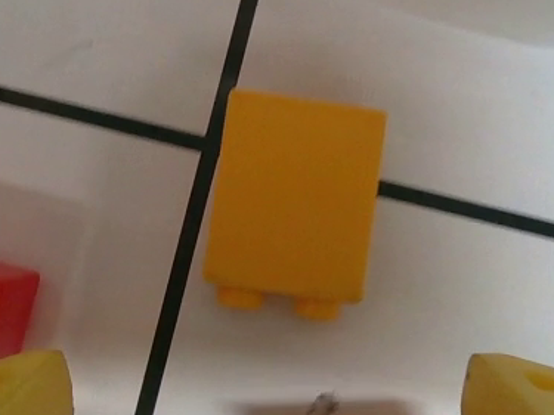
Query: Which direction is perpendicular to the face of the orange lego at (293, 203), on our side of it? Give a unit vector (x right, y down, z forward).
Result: [0.03, -0.02, -1.00]
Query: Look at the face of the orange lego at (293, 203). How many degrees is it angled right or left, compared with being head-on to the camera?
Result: 3° right.
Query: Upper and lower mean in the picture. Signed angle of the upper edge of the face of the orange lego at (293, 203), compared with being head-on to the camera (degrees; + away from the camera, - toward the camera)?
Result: 2
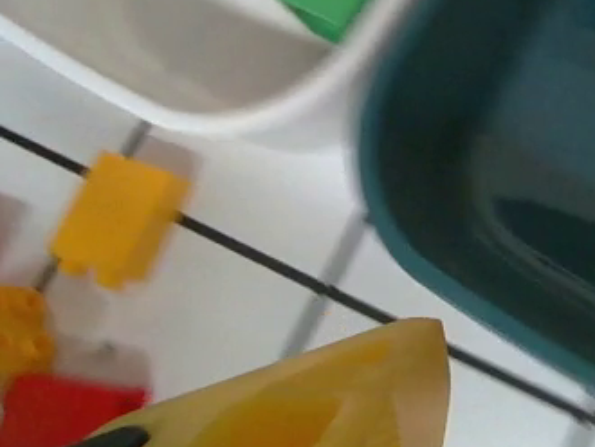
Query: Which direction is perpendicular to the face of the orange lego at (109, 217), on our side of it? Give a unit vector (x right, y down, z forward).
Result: [-0.43, -0.20, -0.88]
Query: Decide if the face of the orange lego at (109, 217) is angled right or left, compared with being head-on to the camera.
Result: Left.
